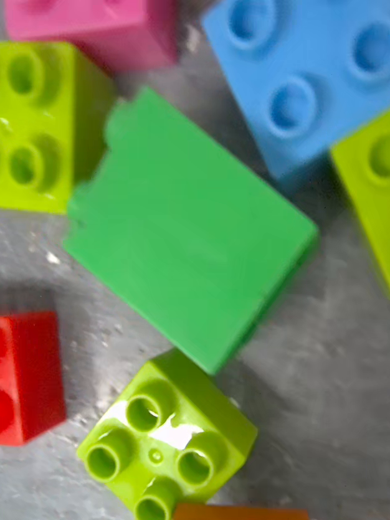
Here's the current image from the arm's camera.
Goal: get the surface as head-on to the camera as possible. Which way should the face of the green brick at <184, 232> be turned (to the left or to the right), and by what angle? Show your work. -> Normal (right, down, forward): x=-0.29, y=-0.04, z=-0.96
Result: turn it right by 18 deg
